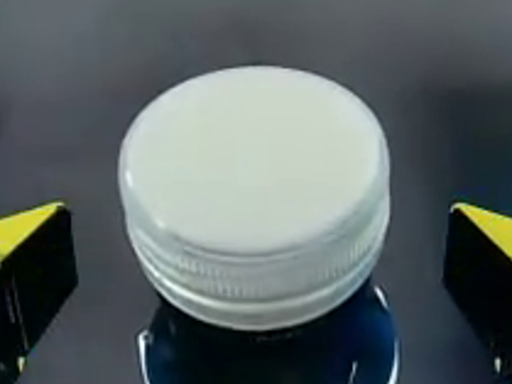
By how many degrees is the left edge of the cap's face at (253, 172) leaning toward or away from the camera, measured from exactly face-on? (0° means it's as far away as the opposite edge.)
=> 4° away
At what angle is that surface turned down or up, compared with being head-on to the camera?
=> 30° up
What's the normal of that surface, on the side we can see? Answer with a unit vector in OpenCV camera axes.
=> (-0.05, -0.47, -0.88)
